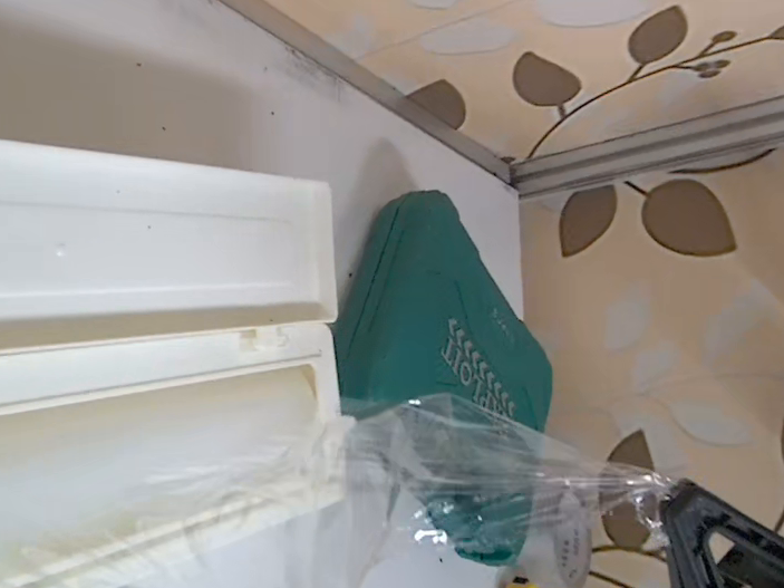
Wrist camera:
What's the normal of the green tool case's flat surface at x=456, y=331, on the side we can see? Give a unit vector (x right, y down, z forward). x=0.82, y=-0.10, z=-0.56
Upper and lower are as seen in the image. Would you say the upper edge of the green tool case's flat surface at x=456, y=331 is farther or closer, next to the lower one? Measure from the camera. farther
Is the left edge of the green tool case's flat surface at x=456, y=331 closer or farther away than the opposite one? closer
